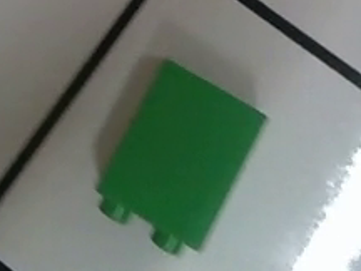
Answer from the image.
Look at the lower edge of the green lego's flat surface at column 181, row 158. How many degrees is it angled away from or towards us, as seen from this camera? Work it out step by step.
Normal (right, down, forward): (0.03, 0.13, -0.99)
Result: 9° away from us.

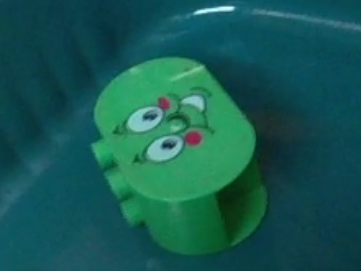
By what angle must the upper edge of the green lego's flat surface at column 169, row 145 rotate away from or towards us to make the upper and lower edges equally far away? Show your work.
Normal (right, down, forward): (-0.21, -0.62, -0.76)
Result: Turn it 39° towards us.

